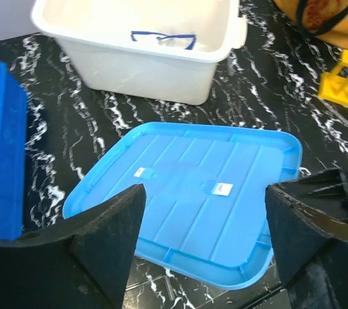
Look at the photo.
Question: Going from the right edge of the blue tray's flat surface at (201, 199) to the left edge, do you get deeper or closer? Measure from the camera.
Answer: Deeper

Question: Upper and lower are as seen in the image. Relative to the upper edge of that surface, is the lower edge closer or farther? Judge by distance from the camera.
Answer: Closer

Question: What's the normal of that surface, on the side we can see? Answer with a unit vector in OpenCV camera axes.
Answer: [-0.34, -0.71, -0.62]

